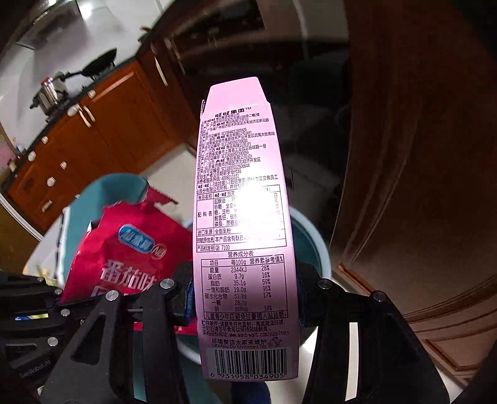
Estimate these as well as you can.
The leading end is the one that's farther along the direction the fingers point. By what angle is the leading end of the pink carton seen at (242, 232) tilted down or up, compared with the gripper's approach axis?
55 degrees up

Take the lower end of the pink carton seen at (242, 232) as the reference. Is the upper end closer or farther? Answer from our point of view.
Farther

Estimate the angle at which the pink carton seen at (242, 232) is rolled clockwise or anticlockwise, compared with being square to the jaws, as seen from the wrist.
4 degrees anticlockwise

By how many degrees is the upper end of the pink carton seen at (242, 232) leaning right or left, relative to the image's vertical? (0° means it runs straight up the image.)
3 degrees left

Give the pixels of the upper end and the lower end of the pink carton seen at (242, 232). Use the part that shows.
(235, 77) and (250, 384)

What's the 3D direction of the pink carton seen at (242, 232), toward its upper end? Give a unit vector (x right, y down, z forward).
(-0.06, -0.94, 0.33)

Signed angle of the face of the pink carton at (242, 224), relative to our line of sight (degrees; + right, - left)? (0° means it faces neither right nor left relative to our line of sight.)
-12

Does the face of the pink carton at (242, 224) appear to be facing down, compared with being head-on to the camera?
No

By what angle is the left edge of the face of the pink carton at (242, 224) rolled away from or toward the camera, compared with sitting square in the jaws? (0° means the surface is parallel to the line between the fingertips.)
11 degrees away from the camera

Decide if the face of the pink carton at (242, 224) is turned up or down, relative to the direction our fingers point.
Up

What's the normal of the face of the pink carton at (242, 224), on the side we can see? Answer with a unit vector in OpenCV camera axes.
(-0.17, -0.31, -0.93)

